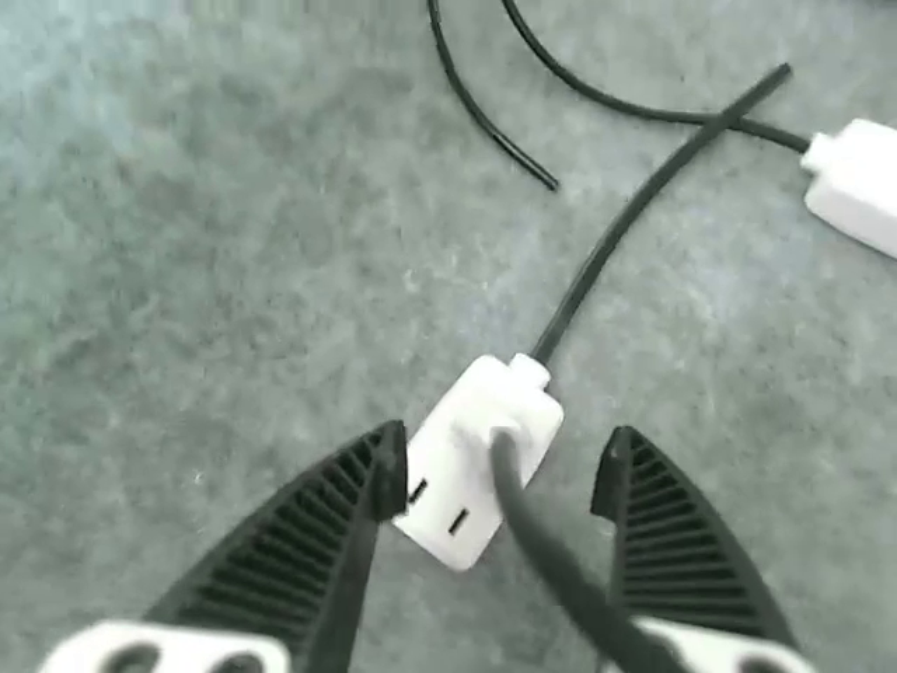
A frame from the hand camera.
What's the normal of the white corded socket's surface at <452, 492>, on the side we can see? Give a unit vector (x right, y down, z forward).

[0.08, -0.27, -0.96]

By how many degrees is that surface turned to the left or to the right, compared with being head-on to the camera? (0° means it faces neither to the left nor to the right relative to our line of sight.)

right by 5°

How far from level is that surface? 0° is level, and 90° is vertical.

1°

